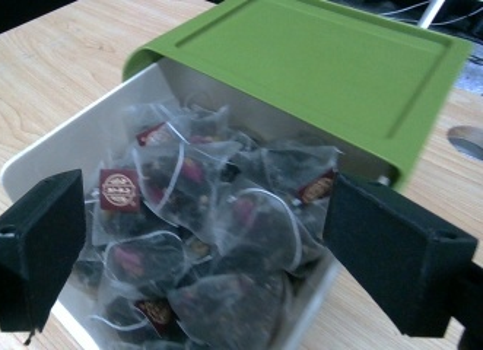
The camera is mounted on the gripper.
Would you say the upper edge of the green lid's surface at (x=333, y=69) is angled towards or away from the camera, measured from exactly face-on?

away from the camera

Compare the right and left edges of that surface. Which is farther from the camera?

the right edge

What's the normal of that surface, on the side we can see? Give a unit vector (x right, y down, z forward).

x=0.14, y=-0.65, z=-0.74

